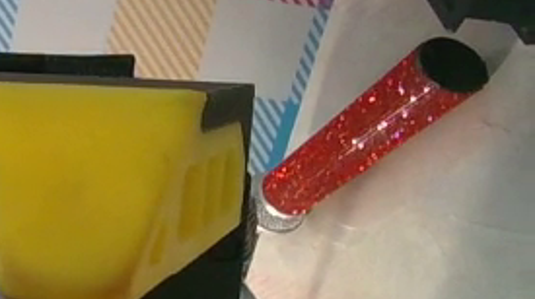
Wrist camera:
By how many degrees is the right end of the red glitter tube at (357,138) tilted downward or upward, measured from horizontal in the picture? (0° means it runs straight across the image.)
39° up.
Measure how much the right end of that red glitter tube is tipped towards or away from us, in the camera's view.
49° towards.
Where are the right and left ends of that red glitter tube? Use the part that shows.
(470,47) and (257,219)
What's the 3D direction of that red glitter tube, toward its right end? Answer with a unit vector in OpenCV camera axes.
[0.42, -0.45, -0.79]
